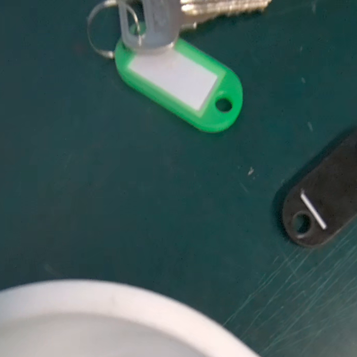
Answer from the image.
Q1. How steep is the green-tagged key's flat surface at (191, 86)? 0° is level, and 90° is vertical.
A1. 1°

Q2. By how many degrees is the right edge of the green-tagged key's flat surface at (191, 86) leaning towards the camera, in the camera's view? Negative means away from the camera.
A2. 0

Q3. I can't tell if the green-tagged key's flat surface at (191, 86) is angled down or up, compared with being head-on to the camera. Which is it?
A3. up

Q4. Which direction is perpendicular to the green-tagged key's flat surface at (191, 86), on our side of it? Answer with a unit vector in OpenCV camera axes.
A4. (-0.04, -0.34, -0.94)

